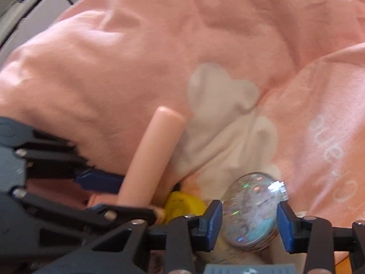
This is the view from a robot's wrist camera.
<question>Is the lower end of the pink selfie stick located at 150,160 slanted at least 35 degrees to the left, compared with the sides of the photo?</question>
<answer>nope</answer>
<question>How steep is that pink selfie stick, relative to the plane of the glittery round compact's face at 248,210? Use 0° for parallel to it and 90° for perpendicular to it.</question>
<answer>5 degrees</answer>
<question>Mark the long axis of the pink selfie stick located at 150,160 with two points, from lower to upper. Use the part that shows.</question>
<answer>130,210 and 174,111</answer>
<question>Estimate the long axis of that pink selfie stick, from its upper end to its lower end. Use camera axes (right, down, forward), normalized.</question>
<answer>[-0.43, 0.90, -0.06]</answer>
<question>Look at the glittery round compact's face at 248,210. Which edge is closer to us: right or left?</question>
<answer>the right edge</answer>
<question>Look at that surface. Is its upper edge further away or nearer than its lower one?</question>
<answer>further away</answer>
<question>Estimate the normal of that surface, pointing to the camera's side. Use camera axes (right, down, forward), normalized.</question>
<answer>[-0.74, -0.48, -0.48]</answer>
